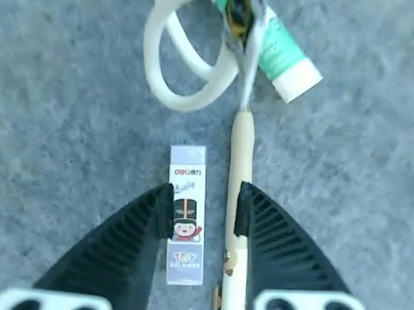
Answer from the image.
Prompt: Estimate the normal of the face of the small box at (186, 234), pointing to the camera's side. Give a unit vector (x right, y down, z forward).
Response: (0.09, -0.12, -0.99)

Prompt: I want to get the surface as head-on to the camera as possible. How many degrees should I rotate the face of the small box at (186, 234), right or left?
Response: Turn it left by 2°

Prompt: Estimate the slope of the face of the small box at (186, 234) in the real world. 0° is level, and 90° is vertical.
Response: 6°

